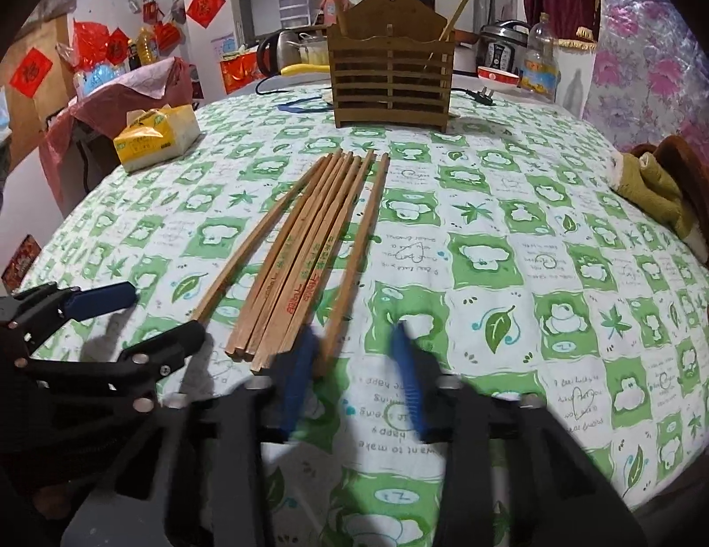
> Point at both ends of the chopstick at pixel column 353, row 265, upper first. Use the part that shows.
column 388, row 154 and column 318, row 377
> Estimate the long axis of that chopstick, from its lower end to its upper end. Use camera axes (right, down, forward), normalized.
x=0.23, y=-0.75, z=0.63
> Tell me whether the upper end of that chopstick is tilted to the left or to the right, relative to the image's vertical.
To the right.
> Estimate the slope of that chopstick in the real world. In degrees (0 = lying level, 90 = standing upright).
1 degree.
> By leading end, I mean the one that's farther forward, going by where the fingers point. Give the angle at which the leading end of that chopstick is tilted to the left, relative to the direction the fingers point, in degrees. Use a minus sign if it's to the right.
-15
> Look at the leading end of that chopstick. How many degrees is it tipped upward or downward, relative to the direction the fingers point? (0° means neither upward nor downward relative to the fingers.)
Upward by 33 degrees.
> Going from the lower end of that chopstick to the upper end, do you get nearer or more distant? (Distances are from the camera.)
More distant.
